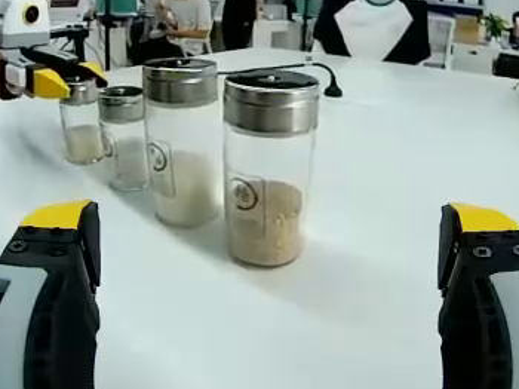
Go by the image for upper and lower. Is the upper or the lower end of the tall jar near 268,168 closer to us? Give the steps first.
Ends: upper 270,69; lower 266,266
Axis, lower to upper (right, down, forward): x=0.01, y=-0.83, z=-0.55
Result: Upper
